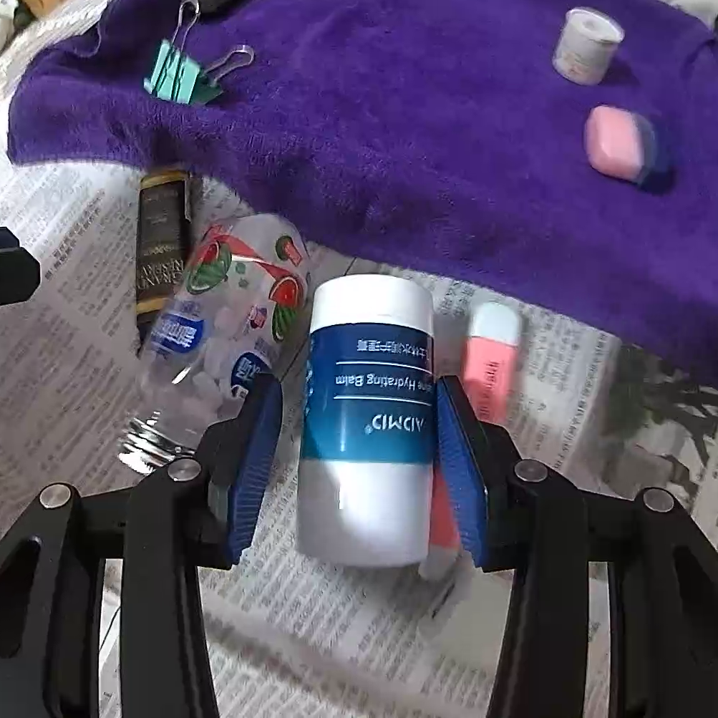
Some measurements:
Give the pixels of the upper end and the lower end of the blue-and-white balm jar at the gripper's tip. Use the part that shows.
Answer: (375,275) and (360,566)
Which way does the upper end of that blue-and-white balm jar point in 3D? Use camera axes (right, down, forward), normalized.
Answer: (0.05, -0.98, 0.21)
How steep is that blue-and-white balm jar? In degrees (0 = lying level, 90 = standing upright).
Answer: 1°
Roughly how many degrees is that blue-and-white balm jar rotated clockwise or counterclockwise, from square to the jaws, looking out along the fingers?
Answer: clockwise by 4°
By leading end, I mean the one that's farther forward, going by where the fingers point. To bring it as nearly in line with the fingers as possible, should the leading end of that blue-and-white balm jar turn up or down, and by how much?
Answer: turn it down by 52°
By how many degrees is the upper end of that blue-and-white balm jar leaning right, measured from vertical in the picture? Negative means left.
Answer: 3
